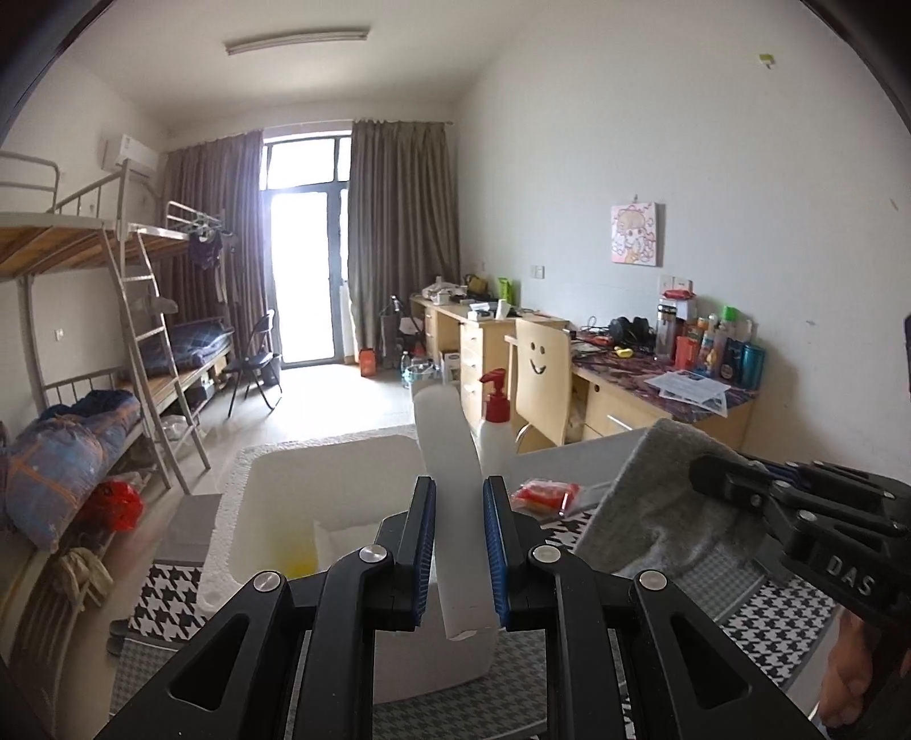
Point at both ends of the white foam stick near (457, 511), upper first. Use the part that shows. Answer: (441, 383) and (474, 636)
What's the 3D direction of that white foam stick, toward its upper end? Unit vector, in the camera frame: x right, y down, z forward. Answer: [-0.11, -0.75, 0.65]
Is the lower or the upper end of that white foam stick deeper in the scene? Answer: upper
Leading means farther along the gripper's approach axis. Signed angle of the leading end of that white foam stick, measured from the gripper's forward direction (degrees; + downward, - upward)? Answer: -38
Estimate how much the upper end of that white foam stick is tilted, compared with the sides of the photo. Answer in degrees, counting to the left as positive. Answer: 7
